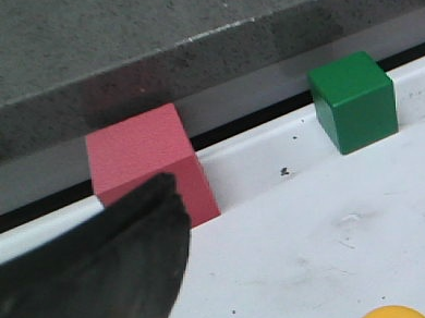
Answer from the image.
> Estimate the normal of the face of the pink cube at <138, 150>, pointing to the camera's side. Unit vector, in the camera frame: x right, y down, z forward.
(-0.30, -0.69, -0.66)
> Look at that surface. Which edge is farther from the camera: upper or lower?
upper
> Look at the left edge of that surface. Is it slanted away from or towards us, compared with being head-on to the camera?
away
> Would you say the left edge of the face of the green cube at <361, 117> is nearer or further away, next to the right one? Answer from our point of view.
nearer
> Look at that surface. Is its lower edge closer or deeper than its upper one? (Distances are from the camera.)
deeper
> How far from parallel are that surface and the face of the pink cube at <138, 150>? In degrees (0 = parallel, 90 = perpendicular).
89°
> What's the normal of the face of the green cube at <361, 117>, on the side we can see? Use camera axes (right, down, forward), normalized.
(0.20, 0.61, -0.76)
